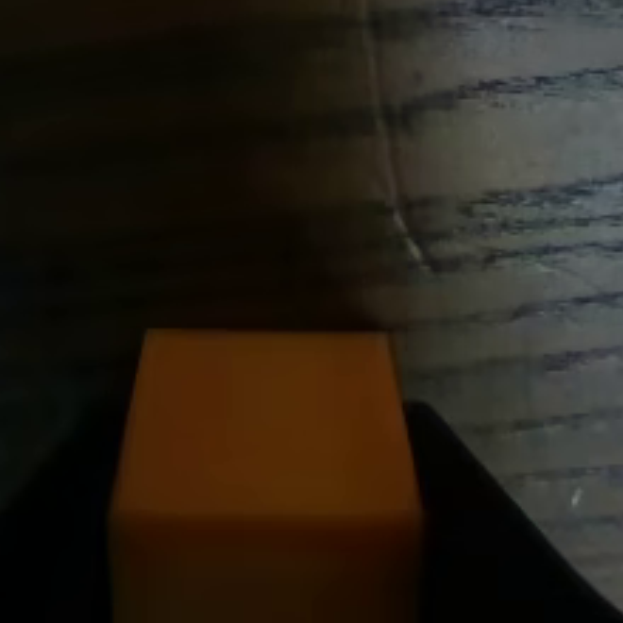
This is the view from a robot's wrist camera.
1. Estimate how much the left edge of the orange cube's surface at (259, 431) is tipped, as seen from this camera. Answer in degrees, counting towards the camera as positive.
3
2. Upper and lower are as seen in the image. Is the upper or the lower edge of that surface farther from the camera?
Upper
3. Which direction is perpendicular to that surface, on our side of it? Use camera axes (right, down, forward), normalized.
[0.07, -0.81, -0.58]
